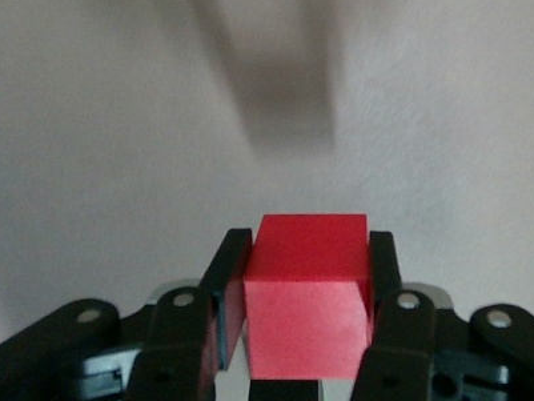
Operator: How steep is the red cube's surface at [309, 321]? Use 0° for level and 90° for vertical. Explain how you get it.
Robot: Normal (right, down, forward): (-0.15, 0.41, -0.90)
Up: (-0.11, 0.58, -0.81)
Result: 11 deg
